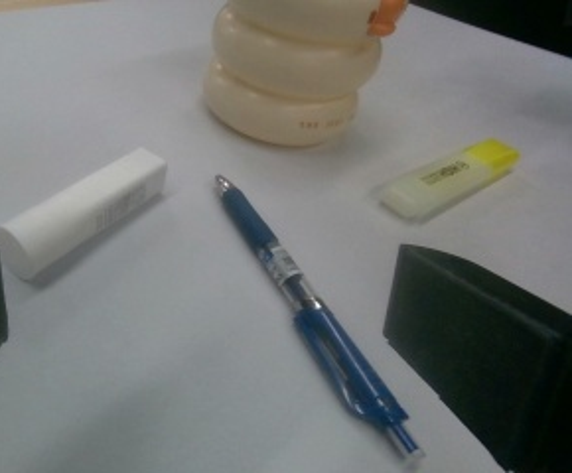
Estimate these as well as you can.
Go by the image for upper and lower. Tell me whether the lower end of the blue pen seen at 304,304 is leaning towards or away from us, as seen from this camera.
Towards
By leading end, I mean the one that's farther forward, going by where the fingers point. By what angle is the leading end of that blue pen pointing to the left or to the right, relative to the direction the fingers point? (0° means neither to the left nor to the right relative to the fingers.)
Left by 22°
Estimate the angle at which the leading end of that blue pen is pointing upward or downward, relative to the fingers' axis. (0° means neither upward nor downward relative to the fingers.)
Up by 31°
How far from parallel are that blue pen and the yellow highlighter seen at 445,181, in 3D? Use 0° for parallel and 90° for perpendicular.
78°
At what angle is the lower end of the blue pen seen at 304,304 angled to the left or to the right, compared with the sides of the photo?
Right by 34°
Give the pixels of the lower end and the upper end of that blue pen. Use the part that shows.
411,462 and 217,176
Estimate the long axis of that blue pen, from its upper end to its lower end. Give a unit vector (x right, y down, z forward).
x=0.50, y=0.70, z=-0.51
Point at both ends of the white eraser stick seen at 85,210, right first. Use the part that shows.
165,163 and 2,260
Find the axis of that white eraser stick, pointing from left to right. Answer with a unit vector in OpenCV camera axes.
x=0.41, y=-0.47, z=0.79
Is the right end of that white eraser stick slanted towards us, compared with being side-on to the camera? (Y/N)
N
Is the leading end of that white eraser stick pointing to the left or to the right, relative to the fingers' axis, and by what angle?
Right by 40°
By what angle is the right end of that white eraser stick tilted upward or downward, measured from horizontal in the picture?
Up by 31°
